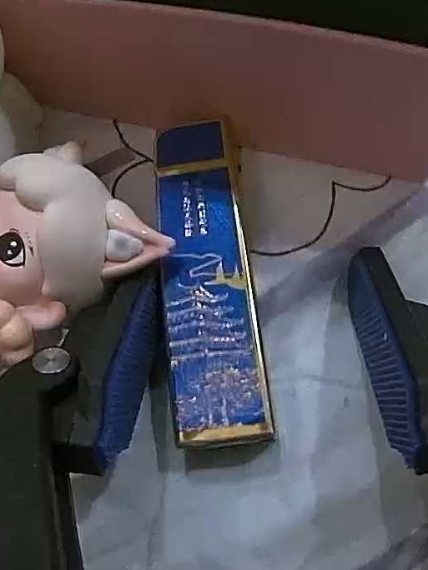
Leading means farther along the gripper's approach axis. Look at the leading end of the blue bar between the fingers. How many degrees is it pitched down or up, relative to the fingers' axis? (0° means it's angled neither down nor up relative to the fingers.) 40 deg up
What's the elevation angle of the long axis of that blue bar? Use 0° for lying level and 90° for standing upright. 0 deg
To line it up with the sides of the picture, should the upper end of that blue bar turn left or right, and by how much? Turn it 6 deg right
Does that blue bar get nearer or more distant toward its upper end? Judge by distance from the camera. More distant
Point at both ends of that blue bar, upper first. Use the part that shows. 193,123 and 224,448
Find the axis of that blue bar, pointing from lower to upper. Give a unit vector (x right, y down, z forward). [-0.09, -0.94, 0.33]
